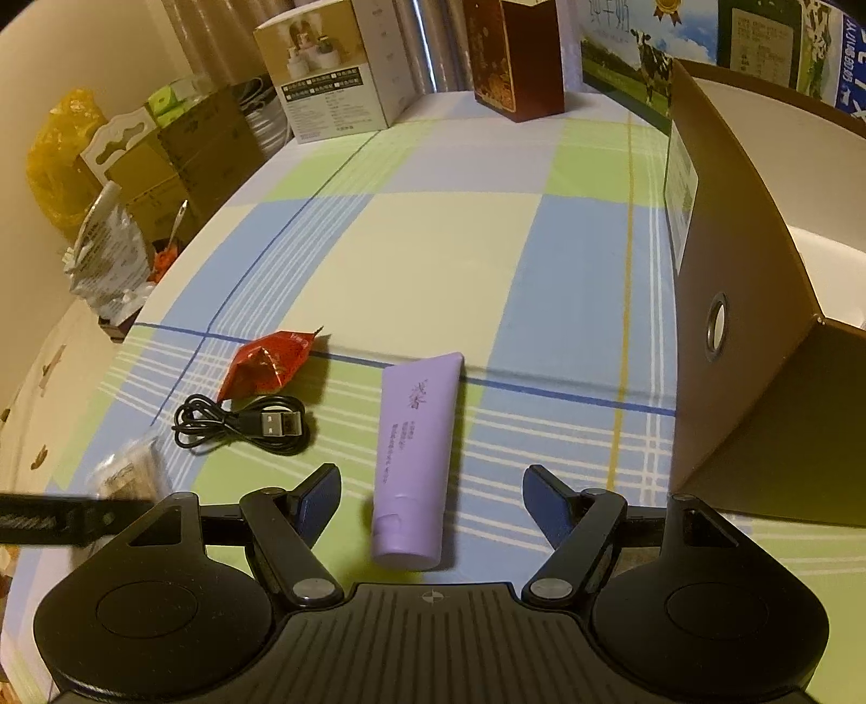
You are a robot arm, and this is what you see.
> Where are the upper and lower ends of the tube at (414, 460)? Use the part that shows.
(418, 349) and (411, 570)
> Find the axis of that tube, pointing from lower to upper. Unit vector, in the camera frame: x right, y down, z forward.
(0.01, -0.72, 0.70)
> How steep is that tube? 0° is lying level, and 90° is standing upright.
7 degrees
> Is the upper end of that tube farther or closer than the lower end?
Farther
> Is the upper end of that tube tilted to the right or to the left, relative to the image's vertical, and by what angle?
2 degrees to the right
